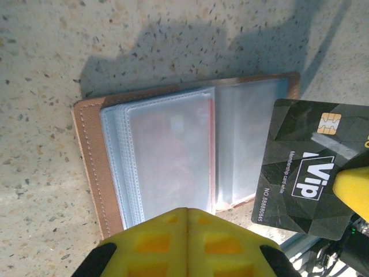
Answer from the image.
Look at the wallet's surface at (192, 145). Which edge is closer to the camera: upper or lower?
Upper.
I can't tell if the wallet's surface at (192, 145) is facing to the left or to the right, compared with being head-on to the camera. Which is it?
Right.
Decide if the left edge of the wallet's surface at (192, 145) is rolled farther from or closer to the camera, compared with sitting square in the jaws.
Closer.
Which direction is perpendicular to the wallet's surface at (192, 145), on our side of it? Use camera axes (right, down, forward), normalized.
[0.54, 0.29, -0.79]
